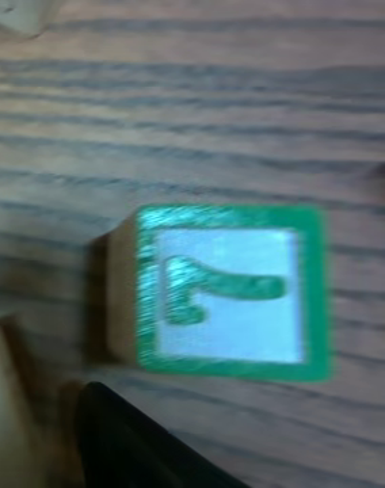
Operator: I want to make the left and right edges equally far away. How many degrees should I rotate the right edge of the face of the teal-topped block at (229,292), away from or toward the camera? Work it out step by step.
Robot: Normal (right, down, forward): x=0.28, y=-0.14, z=-0.95
Result: Turn it 20 deg toward the camera.
